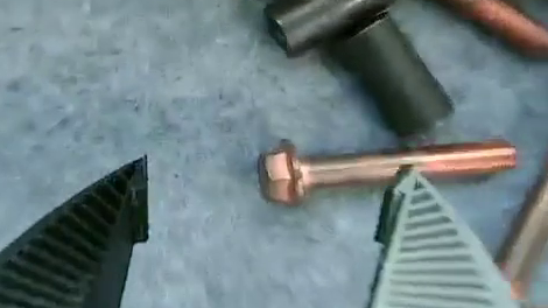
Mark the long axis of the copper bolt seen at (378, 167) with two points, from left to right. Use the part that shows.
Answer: (259, 180) and (516, 151)
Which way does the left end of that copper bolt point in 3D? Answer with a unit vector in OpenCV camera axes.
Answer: x=-0.97, y=0.12, z=-0.22
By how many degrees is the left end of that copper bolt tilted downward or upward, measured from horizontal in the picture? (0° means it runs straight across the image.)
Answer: 6° downward
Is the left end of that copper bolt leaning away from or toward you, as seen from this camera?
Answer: Toward me
